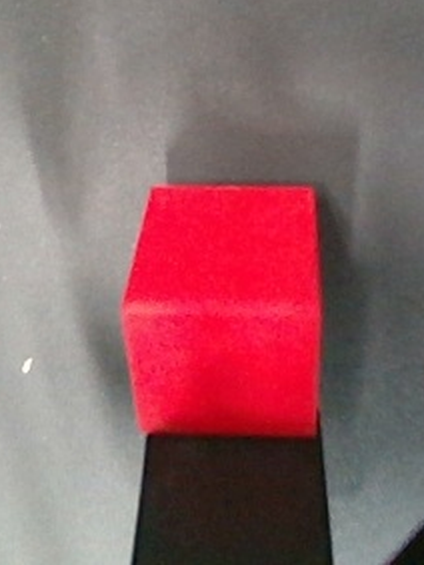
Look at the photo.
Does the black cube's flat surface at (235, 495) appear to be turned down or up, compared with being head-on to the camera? Up
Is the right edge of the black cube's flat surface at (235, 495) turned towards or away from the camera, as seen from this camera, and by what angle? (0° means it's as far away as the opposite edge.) 1° away
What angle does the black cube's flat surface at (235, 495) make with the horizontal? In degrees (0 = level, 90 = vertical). 81°
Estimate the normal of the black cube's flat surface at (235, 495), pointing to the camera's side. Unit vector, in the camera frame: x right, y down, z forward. (0.00, -0.73, -0.69)
